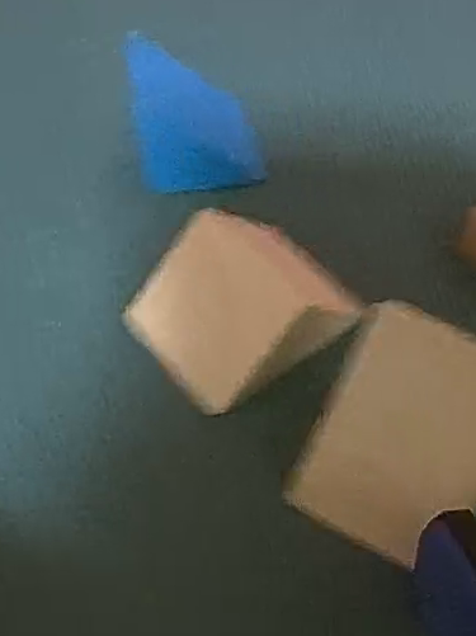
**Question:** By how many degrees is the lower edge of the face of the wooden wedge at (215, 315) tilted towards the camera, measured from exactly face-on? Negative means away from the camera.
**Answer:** 3

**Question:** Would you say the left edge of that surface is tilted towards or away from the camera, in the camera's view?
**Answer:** Away.

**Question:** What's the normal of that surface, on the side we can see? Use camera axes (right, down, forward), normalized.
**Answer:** [-0.54, -0.04, -0.84]

